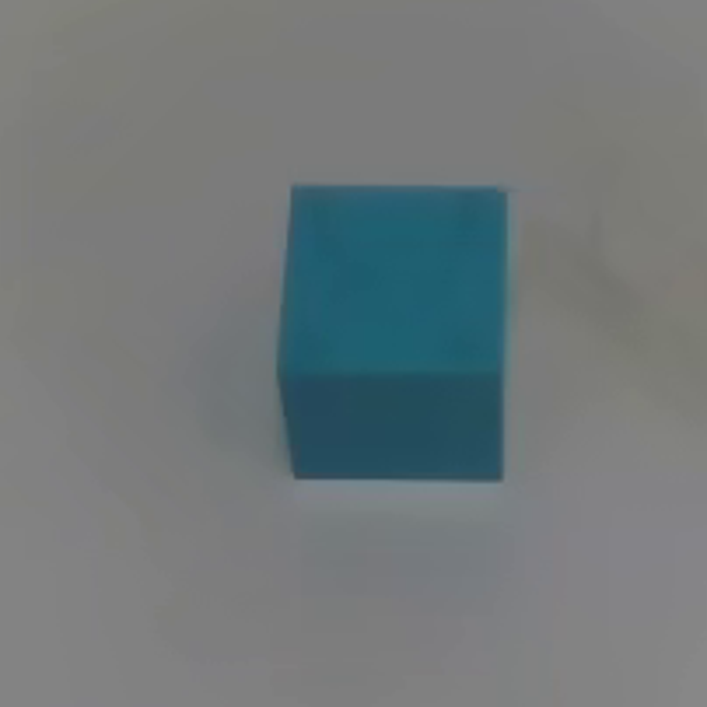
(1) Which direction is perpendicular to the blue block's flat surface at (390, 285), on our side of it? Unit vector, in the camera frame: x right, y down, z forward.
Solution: [-0.03, -0.52, -0.85]
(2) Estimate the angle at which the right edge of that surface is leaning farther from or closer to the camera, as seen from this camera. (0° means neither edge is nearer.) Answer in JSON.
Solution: {"direction": "closer", "degrees": 1}
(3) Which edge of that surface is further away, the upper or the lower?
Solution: the upper edge
